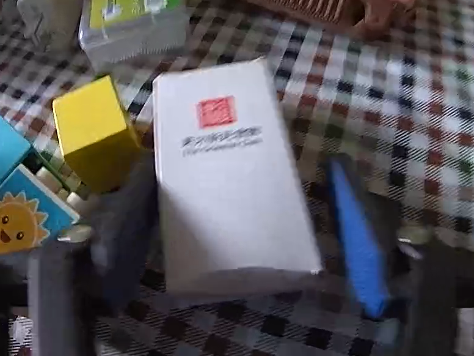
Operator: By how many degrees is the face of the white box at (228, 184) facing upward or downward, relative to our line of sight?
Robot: 25 deg upward
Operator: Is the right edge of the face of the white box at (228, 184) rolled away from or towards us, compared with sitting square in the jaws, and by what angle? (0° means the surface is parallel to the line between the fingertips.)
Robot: 3 deg towards us
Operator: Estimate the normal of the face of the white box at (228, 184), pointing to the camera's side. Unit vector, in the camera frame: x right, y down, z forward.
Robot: x=-0.05, y=-0.43, z=-0.90
